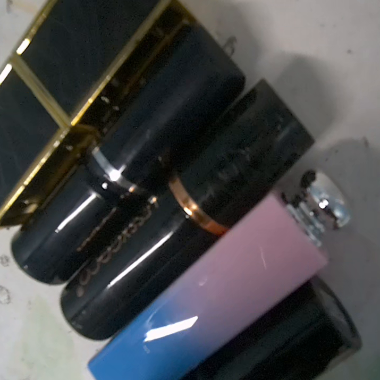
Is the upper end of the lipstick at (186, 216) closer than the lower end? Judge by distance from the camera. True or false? true
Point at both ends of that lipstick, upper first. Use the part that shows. (289, 109) and (75, 330)
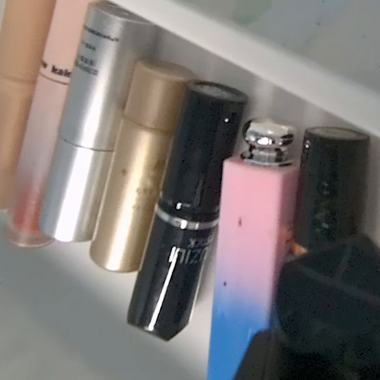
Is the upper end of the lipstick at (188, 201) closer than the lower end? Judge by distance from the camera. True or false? true
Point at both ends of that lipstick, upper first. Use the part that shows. (218, 83) and (155, 337)
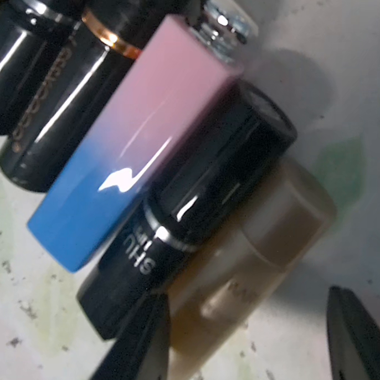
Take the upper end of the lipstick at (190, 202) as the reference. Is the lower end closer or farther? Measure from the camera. farther
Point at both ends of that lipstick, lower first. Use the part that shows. (90, 325) and (272, 101)
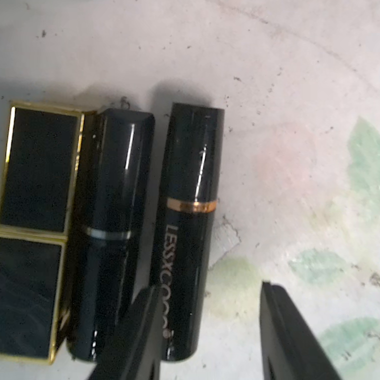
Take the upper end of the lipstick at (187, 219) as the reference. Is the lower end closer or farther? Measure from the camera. farther
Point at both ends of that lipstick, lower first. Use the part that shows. (176, 361) and (196, 104)
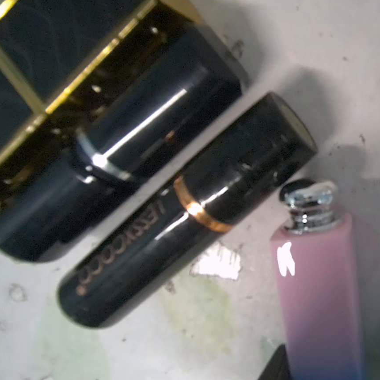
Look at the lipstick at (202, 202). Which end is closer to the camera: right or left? right
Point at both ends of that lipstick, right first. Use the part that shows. (297, 115) and (73, 320)
